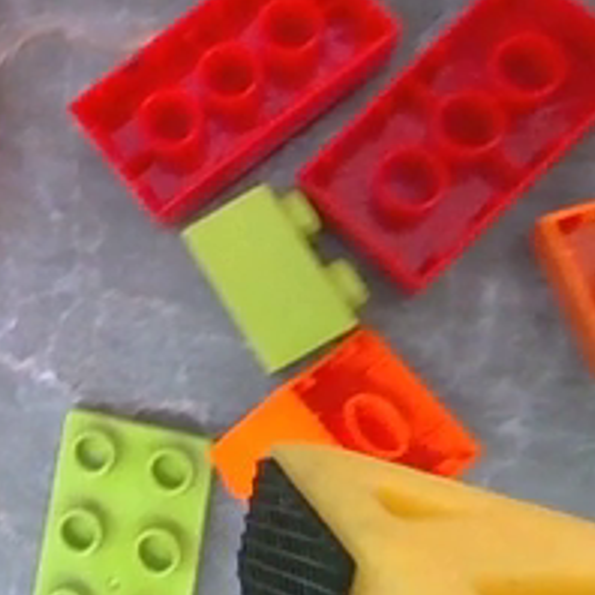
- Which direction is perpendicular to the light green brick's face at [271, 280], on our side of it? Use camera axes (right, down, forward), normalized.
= (-0.02, -0.09, -1.00)
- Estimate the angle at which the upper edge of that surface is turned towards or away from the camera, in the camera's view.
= away by 6°
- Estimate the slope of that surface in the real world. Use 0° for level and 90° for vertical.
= 1°
